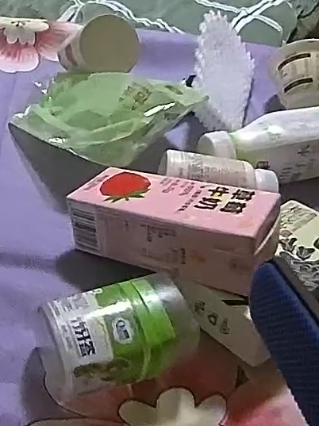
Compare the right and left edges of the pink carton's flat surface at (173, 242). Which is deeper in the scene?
the left edge

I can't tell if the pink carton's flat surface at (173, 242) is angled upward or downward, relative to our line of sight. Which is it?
downward

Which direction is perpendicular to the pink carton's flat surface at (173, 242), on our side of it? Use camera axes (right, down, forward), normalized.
[-0.50, 0.39, -0.77]

